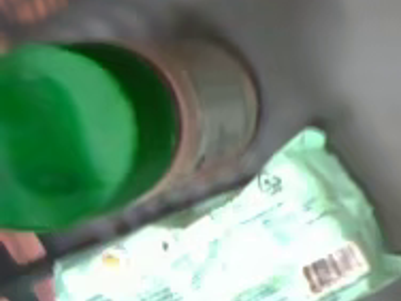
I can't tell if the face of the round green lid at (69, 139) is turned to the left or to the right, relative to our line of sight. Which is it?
To the left.
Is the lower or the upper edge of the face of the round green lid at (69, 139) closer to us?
The upper edge.
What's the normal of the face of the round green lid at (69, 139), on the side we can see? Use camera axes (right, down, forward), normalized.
[-0.51, 0.17, -0.84]
